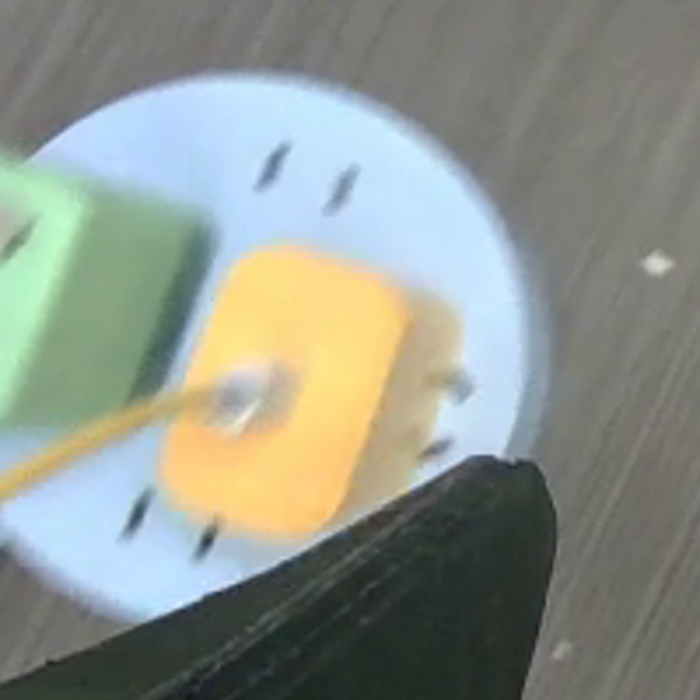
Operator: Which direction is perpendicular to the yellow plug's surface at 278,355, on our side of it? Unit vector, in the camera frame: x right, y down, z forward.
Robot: [-0.34, -0.05, -0.94]
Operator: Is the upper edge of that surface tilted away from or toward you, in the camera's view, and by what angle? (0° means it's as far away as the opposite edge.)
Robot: Away by 3°.
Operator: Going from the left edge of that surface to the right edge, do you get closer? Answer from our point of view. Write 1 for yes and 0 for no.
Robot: 1
